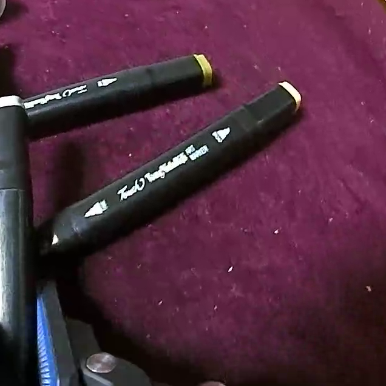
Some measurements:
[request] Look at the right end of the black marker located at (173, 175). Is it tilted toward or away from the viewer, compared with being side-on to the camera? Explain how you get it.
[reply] Ends: right (299, 94); left (41, 252)
Axis, left to right (right, down, forward): (0.80, -0.48, 0.36)
Result: away from the viewer
